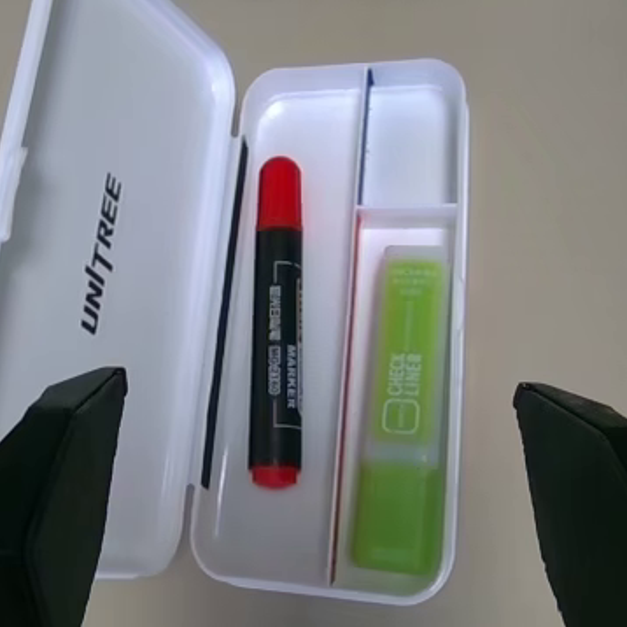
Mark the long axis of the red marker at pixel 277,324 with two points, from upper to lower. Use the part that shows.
282,156 and 273,487
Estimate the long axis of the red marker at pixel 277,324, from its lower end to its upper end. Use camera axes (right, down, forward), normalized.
[0.01, -0.94, 0.35]
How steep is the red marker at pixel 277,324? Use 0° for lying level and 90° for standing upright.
1 degree
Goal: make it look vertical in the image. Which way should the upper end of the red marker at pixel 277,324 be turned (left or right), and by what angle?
turn it 2 degrees left
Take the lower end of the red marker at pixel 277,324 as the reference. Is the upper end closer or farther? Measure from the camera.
farther
